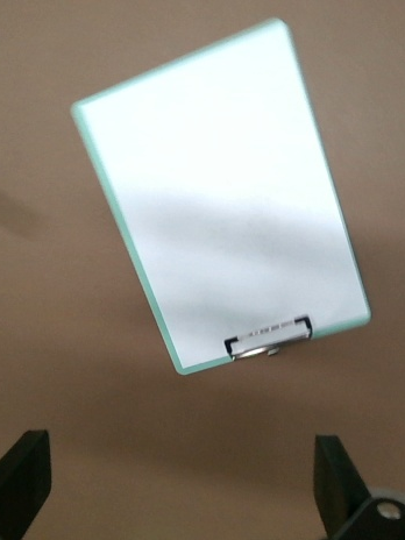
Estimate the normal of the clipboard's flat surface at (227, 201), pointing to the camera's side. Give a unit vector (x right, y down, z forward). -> (-0.13, 0.22, -0.97)
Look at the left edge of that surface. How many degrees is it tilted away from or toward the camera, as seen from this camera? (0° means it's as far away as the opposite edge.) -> Away by 4°.
